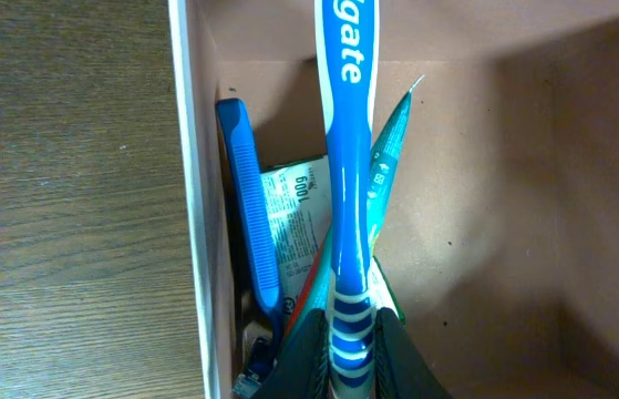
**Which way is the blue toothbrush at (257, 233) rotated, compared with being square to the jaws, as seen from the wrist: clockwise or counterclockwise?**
counterclockwise

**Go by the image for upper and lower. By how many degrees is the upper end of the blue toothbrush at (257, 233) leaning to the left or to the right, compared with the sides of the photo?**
11° to the left

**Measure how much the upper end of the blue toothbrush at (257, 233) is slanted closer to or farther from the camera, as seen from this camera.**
0°

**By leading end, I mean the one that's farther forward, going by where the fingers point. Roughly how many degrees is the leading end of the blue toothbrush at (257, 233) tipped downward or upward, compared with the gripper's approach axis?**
62° upward

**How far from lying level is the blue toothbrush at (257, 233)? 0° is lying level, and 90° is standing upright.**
6°

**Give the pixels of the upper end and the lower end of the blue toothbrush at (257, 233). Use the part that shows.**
(231, 98) and (285, 371)

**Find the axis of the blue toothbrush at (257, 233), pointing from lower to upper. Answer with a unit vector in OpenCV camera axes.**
[-0.20, -0.98, 0.06]

